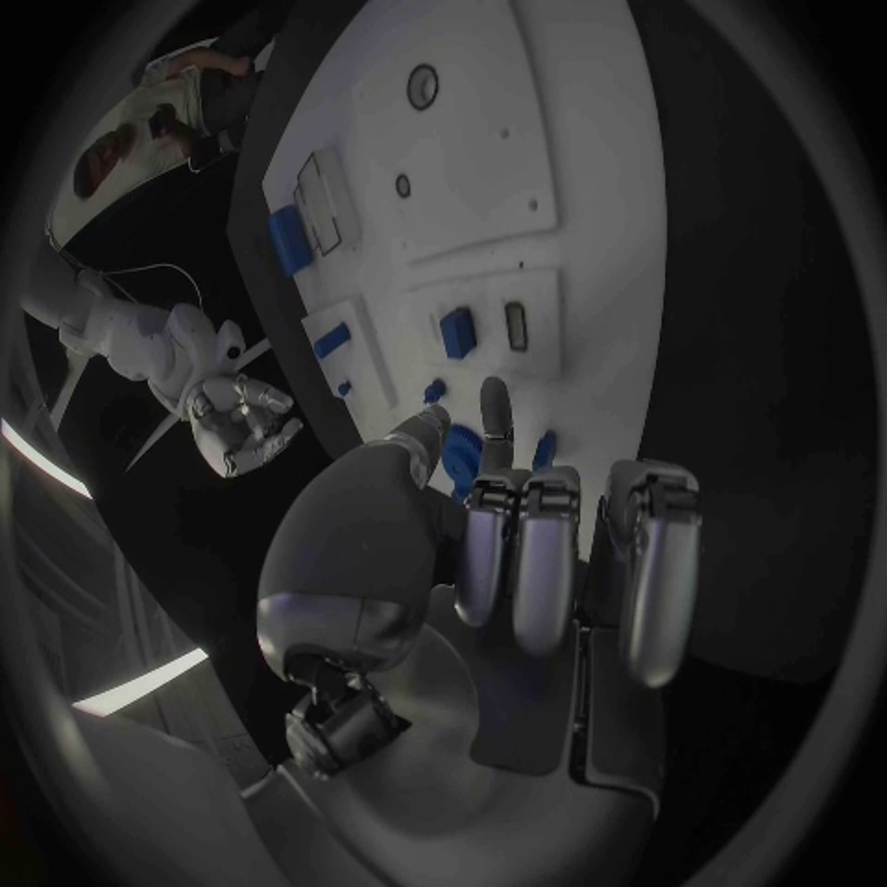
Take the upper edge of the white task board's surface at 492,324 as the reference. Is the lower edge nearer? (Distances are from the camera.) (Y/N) N
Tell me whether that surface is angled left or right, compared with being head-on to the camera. left
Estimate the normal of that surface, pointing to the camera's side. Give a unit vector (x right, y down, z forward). x=-0.60, y=0.64, z=-0.48
